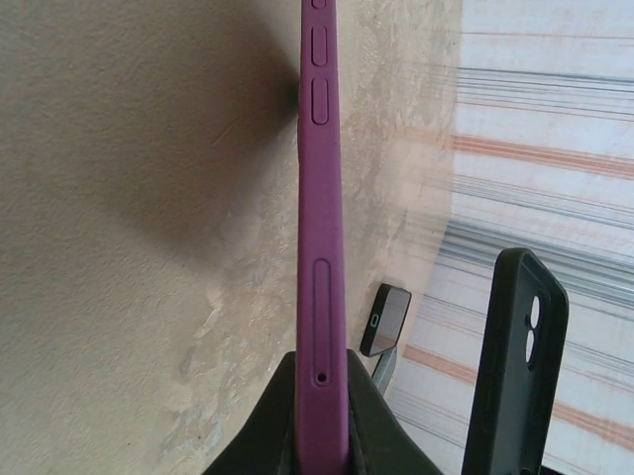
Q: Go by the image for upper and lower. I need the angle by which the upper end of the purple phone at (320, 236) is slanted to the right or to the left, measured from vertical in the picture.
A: 1 degree to the left
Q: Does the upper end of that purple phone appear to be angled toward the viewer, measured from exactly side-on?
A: no
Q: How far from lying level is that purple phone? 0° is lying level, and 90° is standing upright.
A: 23 degrees
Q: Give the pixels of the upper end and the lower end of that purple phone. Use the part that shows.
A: (318, 0) and (323, 474)
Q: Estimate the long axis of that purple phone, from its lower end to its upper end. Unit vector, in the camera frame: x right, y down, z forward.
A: x=-0.01, y=-0.95, z=0.32
